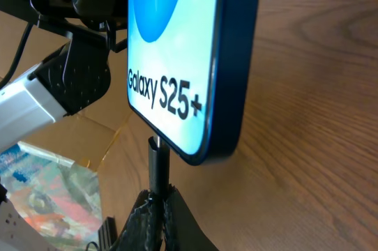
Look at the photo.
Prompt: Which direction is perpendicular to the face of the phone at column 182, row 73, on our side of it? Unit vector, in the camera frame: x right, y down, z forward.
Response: x=-0.86, y=0.07, z=-0.50

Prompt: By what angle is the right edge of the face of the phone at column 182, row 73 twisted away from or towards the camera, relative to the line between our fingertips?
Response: Towards the camera by 68 deg

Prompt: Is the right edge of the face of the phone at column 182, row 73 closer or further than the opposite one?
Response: Closer

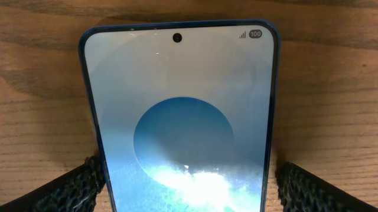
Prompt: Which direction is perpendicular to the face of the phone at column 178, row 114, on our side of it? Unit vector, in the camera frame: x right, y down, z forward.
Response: x=0.00, y=0.30, z=-0.96

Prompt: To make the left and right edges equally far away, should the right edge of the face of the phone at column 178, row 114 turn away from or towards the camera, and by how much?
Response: Turn it away from the camera by 3 deg

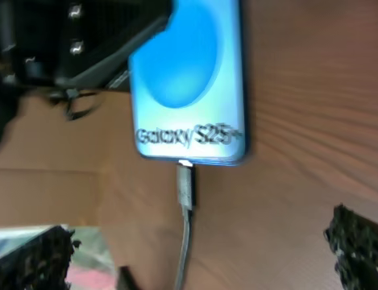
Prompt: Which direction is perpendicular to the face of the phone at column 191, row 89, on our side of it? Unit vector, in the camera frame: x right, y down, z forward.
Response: x=-0.59, y=0.07, z=-0.80

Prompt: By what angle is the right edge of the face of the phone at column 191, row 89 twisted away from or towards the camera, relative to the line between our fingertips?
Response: Towards the camera by 36 deg

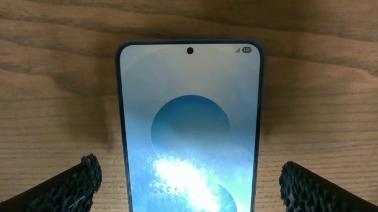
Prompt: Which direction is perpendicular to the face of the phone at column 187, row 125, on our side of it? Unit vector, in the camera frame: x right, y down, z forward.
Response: x=0.00, y=0.18, z=-0.98

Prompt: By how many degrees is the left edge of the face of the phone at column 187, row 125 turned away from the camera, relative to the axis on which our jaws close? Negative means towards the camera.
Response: -1

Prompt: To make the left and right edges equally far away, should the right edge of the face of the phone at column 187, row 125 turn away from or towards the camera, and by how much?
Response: 0 deg

